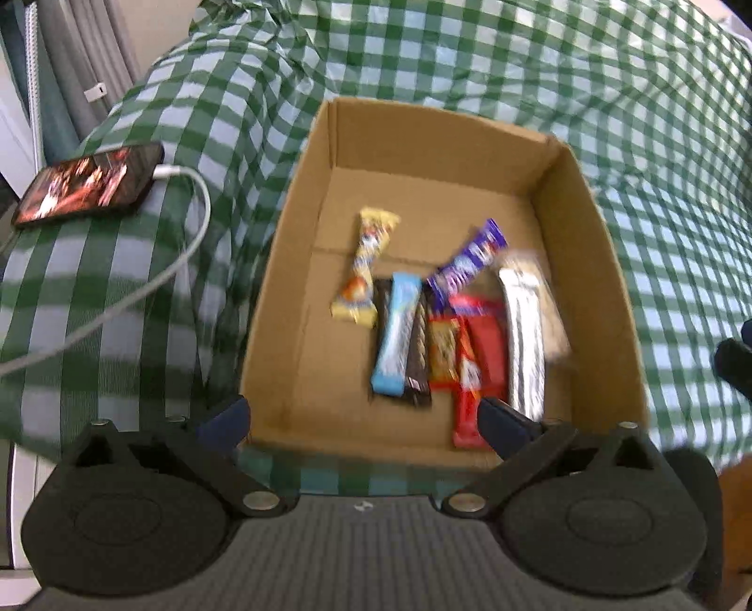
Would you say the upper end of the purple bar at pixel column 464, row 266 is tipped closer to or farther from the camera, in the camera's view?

farther

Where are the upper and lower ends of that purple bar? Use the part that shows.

column 501, row 227 and column 426, row 304

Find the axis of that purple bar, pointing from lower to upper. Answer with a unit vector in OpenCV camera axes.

[0.69, -0.63, 0.37]

